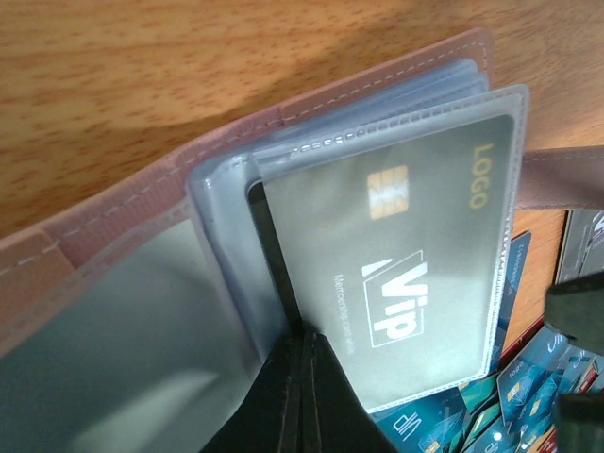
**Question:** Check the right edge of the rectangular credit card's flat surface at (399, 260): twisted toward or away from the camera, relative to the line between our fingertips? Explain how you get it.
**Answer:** Normal (right, down, forward): x=0.21, y=0.52, z=-0.82
Line between the fingertips: x=1.00, y=0.01, z=-0.01
Result: Away

